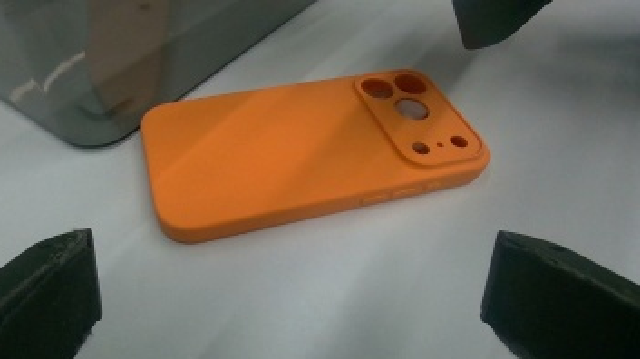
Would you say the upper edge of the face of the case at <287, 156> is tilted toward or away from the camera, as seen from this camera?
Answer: Away
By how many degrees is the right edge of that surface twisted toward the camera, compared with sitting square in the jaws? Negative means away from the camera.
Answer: -1
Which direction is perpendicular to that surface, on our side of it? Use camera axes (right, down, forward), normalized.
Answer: x=0.15, y=-0.64, z=-0.75
